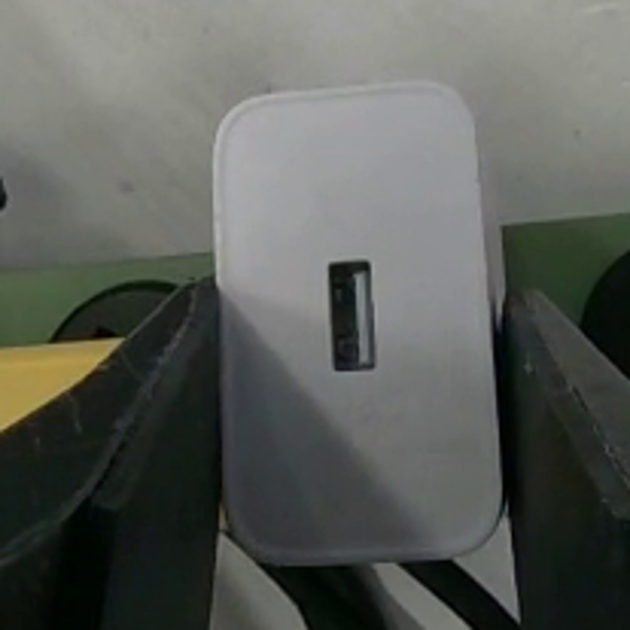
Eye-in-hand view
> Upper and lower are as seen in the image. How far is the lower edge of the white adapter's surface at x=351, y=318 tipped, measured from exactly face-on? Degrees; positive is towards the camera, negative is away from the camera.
10
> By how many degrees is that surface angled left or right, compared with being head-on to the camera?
Left by 7 deg.
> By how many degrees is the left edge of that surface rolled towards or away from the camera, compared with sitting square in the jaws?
Away by 6 deg.
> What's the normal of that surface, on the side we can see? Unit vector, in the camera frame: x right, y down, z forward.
[-0.15, -0.17, -0.97]
